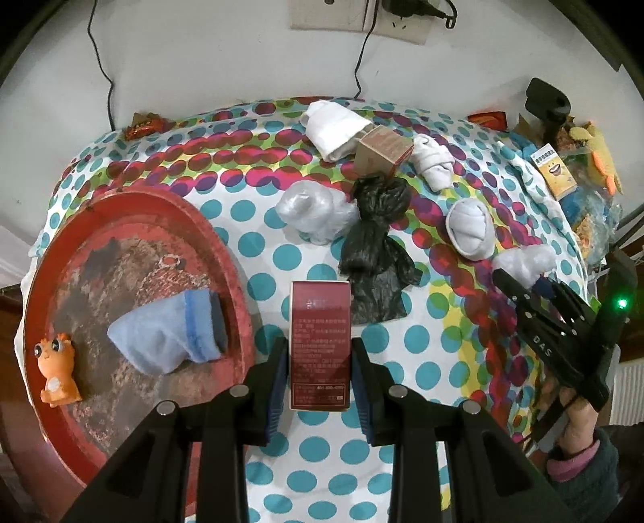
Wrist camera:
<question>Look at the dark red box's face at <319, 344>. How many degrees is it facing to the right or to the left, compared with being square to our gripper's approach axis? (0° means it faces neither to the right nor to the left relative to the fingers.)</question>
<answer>4 deg right</answer>
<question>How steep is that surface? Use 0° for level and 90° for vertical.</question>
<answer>4 deg</answer>
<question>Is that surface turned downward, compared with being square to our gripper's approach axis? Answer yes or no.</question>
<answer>no</answer>
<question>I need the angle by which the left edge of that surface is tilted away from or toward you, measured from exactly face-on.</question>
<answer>4 deg toward</answer>
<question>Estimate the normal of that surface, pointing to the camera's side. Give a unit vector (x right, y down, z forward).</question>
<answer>(0.09, -0.29, -0.95)</answer>
